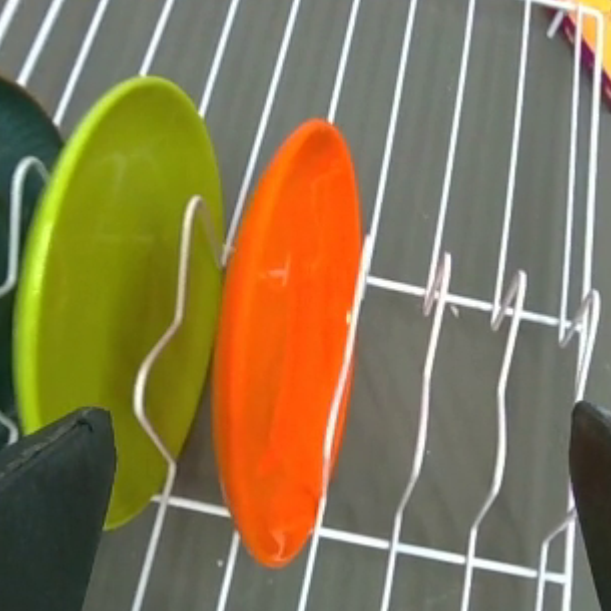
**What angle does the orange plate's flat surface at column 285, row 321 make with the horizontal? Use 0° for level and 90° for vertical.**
71°

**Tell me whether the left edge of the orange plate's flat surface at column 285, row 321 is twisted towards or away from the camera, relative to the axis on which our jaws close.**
towards the camera

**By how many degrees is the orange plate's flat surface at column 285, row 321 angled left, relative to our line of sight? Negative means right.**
-73

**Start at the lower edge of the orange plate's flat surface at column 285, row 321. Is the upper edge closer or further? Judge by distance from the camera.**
closer

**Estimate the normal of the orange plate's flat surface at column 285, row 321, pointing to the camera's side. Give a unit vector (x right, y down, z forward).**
(0.96, 0.11, -0.27)

